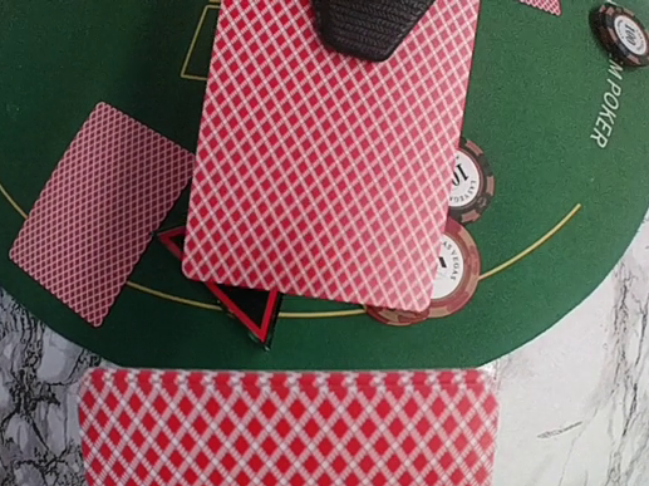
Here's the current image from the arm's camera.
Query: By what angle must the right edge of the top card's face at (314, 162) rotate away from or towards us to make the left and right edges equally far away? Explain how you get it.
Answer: Normal (right, down, forward): x=0.04, y=0.15, z=-0.99
Result: turn it 1 degree towards us
